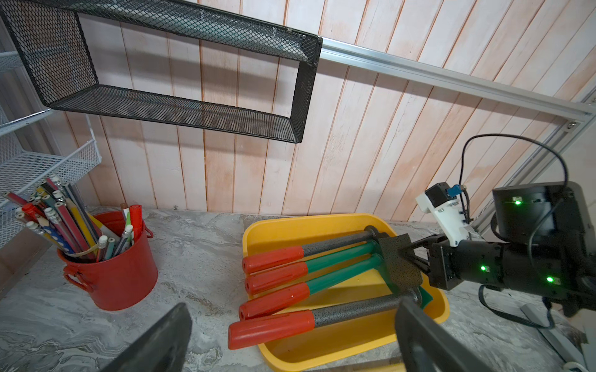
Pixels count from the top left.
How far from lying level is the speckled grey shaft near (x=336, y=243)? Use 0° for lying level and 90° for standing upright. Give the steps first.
Ends: right (x=372, y=234); left (x=303, y=251)
Axis, left to right (right, down, forward): (0.81, -0.02, 0.59)
Up: (0.20, -0.81, -0.55)
Result: 9°
